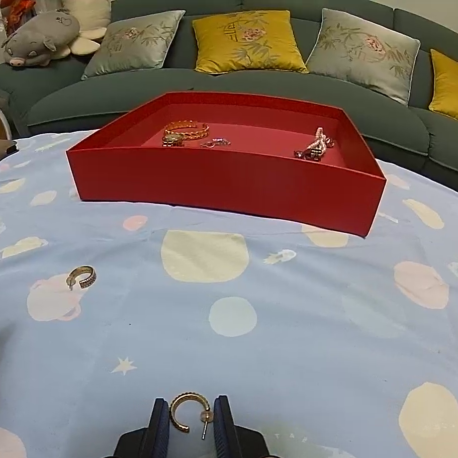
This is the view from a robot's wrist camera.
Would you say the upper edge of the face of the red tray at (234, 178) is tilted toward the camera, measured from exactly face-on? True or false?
True.

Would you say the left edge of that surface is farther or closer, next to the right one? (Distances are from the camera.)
Farther.

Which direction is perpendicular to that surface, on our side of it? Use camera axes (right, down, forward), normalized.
(-0.20, 0.58, -0.79)

